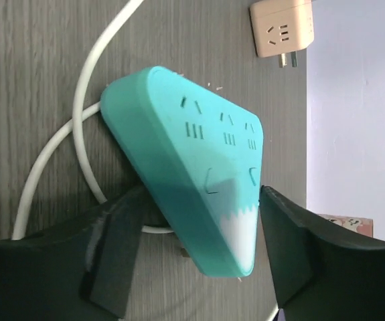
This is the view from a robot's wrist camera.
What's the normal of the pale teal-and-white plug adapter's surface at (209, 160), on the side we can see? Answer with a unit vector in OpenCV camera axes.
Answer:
x=0.81, y=-0.17, z=-0.56
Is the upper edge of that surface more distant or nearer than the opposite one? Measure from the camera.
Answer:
More distant
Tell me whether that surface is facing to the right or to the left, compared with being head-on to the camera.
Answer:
Right
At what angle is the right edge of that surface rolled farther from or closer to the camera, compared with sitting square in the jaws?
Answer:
Farther by 57 degrees
